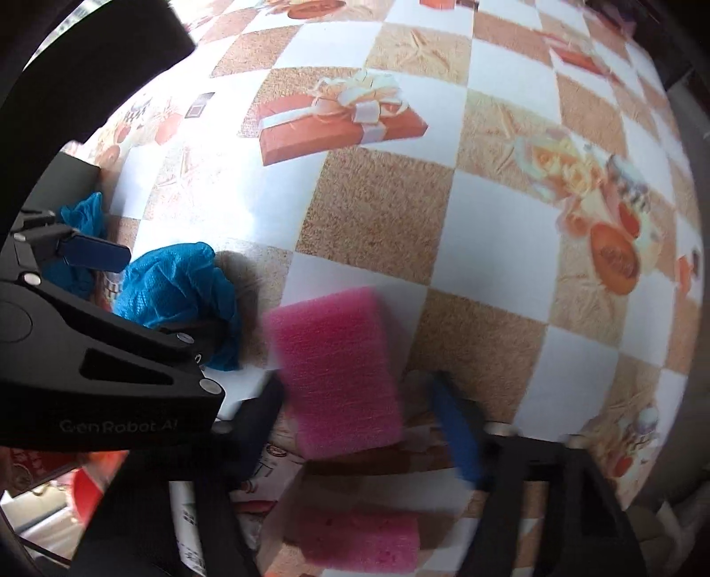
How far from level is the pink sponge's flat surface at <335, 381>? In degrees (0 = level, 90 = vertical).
6°
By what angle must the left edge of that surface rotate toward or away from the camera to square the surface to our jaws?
turn it toward the camera by 1°
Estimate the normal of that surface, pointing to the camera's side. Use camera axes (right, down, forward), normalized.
[-0.03, -0.07, -1.00]
